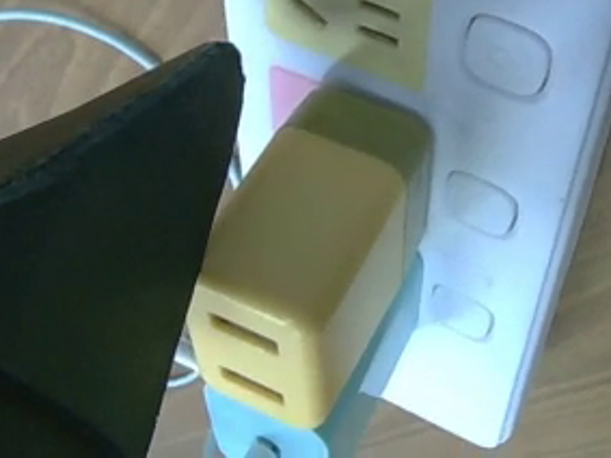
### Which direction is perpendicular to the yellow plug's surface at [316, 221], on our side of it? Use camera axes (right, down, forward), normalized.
x=-0.04, y=-0.42, z=-0.91

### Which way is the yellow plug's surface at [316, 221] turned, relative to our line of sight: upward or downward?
Upward.

